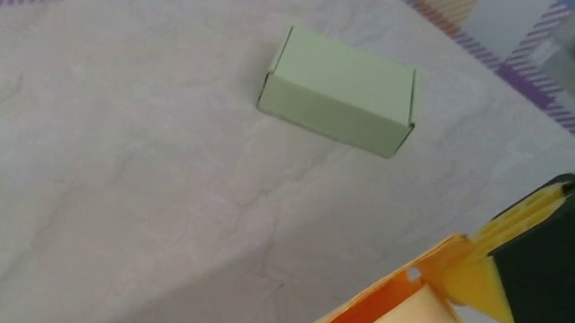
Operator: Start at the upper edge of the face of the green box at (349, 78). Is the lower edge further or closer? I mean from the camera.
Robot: Closer
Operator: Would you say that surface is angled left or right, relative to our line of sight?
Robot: Right
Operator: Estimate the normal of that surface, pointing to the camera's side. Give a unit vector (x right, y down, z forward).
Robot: [0.31, -0.69, -0.65]
